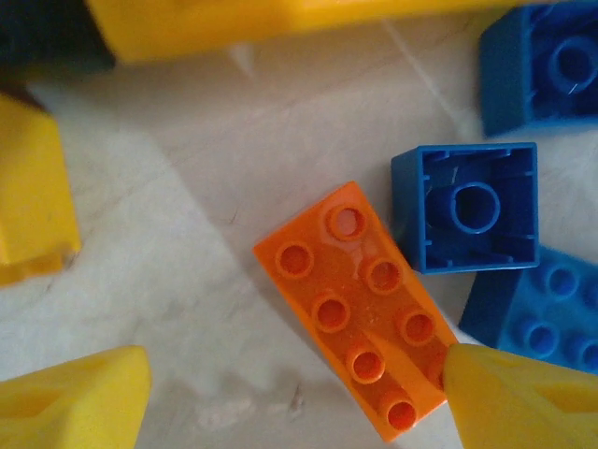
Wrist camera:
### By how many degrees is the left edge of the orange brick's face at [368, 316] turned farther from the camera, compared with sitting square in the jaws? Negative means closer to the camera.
-5

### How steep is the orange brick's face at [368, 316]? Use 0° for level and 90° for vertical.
1 deg

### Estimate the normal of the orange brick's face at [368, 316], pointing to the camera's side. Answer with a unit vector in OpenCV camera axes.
[0.09, 0.06, -0.99]

